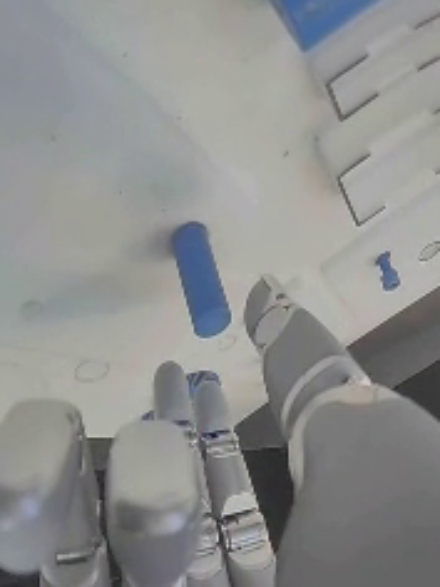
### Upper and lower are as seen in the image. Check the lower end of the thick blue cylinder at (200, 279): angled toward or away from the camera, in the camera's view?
Toward.

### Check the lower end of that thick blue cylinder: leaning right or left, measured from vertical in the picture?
Right.

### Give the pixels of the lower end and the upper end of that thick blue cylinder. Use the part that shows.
(216, 334) and (184, 224)

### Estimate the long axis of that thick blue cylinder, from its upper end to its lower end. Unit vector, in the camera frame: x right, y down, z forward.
x=0.30, y=0.77, z=-0.57

